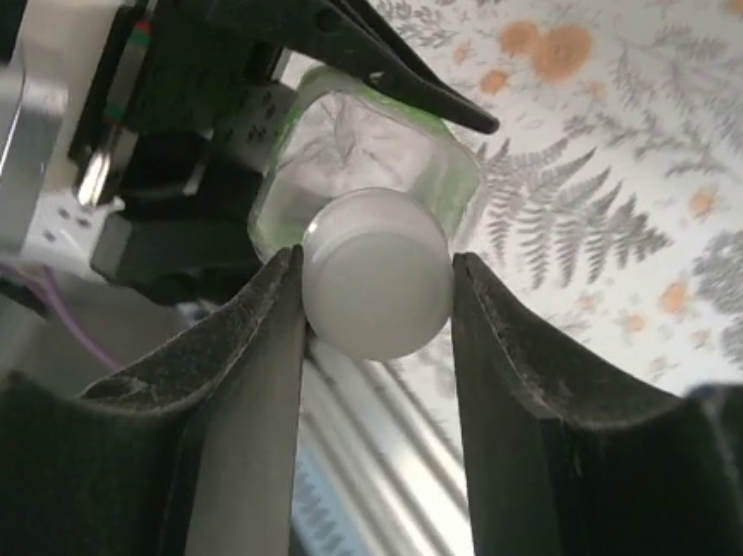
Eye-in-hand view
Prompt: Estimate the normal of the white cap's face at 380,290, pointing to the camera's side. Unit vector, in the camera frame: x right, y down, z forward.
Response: x=0.03, y=0.34, z=-0.94

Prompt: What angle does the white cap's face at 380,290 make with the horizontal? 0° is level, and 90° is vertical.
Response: 51°

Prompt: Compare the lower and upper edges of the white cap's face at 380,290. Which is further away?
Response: Lower

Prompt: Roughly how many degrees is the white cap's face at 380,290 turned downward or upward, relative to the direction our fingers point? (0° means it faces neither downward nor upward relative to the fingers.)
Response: 39° up

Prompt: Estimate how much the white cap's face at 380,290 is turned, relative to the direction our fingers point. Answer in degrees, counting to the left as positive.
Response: -4

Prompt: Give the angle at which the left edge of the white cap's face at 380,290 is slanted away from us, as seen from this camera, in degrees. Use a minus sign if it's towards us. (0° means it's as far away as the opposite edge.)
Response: -2

